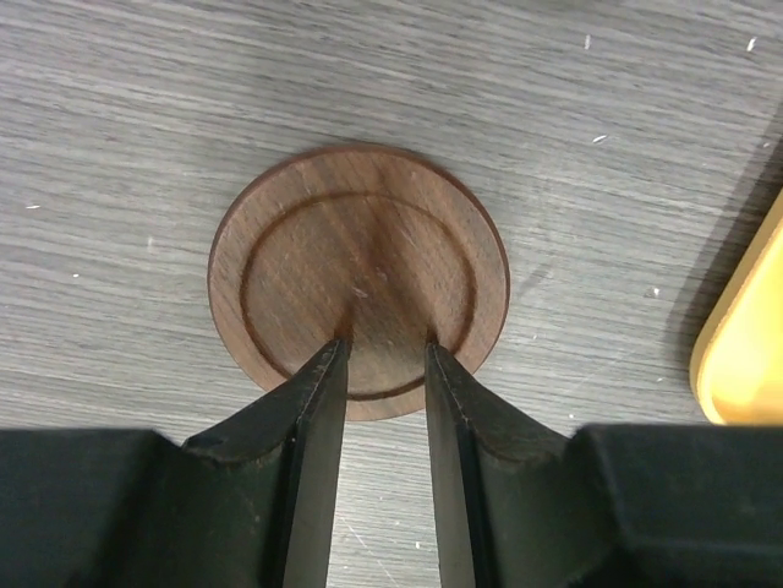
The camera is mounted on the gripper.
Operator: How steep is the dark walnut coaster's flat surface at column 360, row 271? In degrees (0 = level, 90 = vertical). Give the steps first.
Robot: Normal (right, down, forward): x=0.03, y=0.43, z=-0.90
Up: x=0.03, y=0.42, z=-0.91
Result: 1°
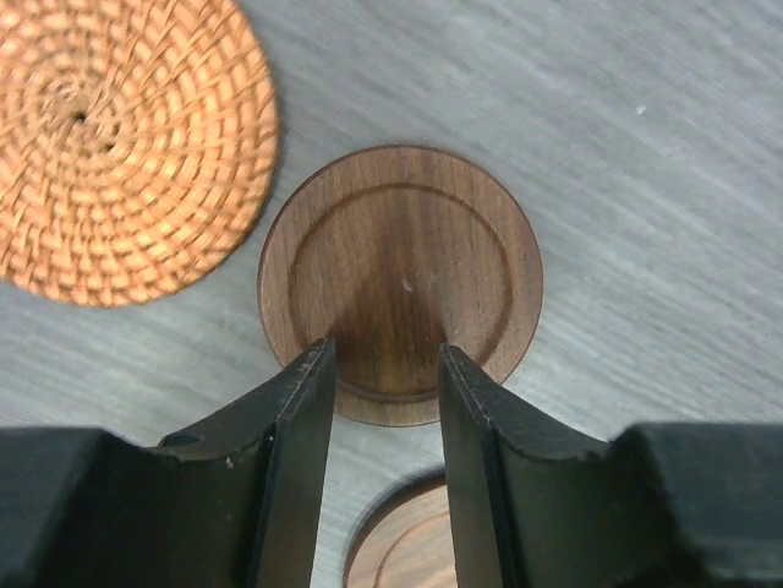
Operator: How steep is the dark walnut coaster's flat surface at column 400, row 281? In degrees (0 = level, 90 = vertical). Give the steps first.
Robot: Normal (right, down, forward): x=0.02, y=0.22, z=-0.98
Up: x=0.10, y=0.18, z=-0.98
Result: 5°
